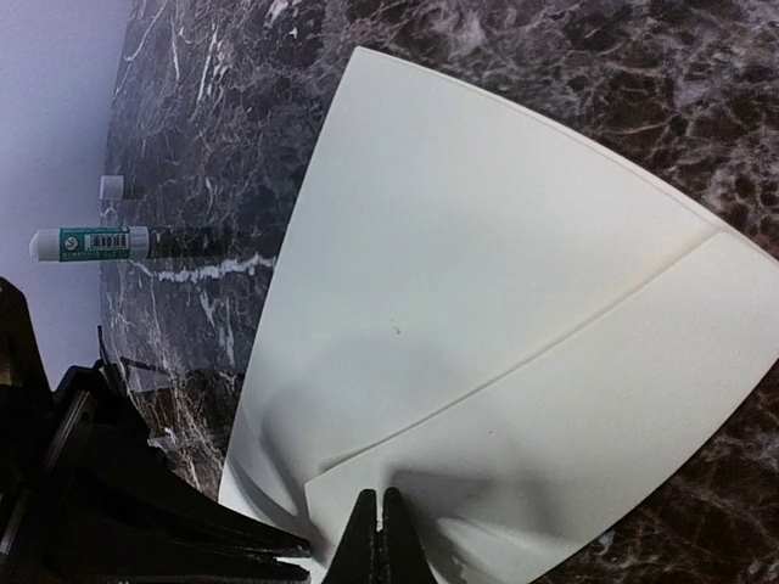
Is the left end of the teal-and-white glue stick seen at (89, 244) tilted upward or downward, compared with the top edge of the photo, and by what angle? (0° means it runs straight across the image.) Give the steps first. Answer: Ends: left (29, 245); right (149, 245)
Result: 0 degrees
